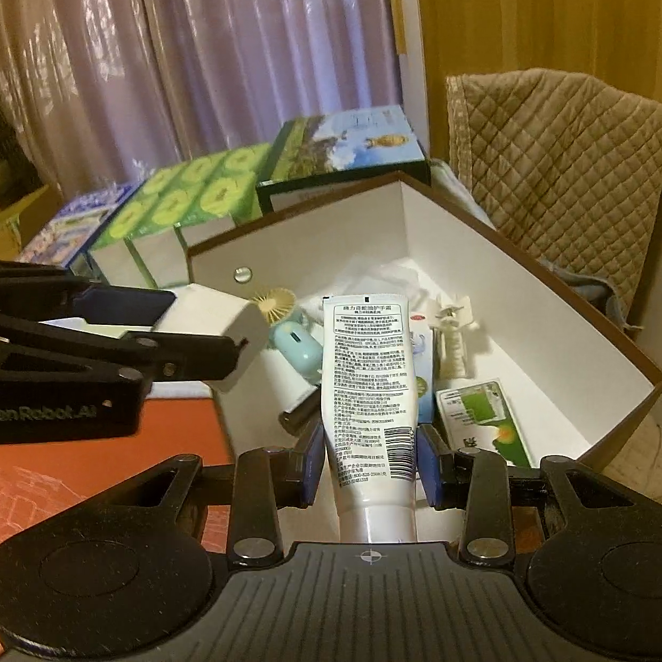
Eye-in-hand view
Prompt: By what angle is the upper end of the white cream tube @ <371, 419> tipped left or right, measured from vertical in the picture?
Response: Left by 2°

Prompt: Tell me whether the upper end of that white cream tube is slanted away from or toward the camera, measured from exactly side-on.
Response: Away

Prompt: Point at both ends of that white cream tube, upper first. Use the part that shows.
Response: <366, 294> and <376, 544>

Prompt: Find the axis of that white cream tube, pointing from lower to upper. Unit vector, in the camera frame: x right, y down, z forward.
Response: [0.03, -0.76, 0.65]

